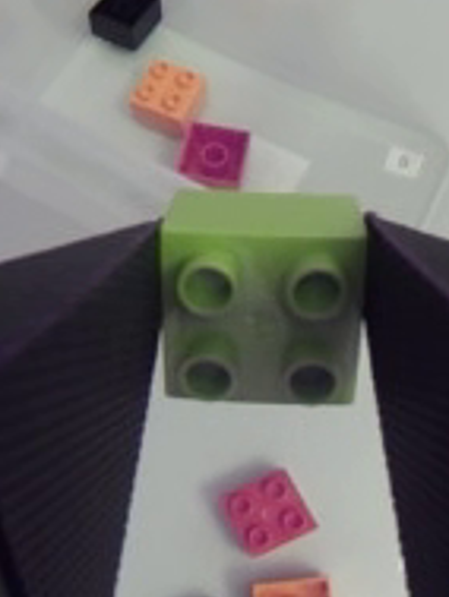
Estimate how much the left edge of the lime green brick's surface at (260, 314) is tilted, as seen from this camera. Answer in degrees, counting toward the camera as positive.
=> -4
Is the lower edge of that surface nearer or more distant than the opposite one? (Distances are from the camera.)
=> More distant.
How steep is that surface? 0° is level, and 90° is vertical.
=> 45 degrees.
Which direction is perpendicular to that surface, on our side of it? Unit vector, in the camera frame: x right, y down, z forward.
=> (-0.10, 0.46, -0.88)
